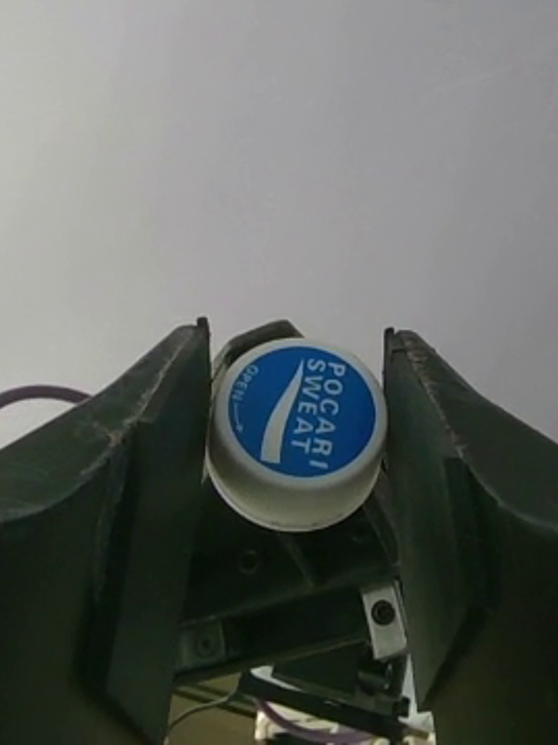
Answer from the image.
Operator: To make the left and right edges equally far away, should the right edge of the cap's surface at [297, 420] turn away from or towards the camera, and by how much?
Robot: Turn it 3° away from the camera
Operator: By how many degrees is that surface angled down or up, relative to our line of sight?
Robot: 31° up
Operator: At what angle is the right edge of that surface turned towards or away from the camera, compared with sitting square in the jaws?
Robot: 3° towards the camera
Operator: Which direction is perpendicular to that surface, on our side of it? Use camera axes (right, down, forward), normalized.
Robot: (-0.07, -0.56, -0.83)
